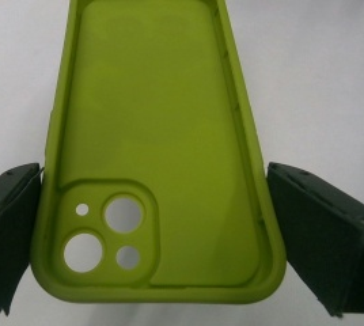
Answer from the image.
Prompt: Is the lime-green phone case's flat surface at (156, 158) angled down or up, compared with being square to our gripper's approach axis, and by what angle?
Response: 45° up

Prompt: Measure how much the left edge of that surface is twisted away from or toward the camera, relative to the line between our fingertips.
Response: 2° away

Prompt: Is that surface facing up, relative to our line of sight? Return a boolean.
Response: True

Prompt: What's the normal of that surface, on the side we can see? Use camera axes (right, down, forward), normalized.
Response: (0.15, -0.46, -0.87)

